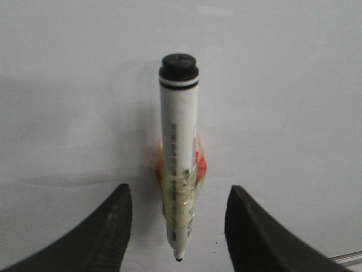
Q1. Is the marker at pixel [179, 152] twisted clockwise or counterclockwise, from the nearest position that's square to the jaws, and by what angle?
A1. 3° counterclockwise.

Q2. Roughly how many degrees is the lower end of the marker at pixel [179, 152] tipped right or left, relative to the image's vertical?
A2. 1° right.

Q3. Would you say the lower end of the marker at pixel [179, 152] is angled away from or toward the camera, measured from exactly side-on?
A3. Away from the camera.

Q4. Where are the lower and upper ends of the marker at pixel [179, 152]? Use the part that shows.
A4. [180, 260] and [177, 53]

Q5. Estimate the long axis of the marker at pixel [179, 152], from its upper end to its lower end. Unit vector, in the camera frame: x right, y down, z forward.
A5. x=0.01, y=0.80, z=0.60

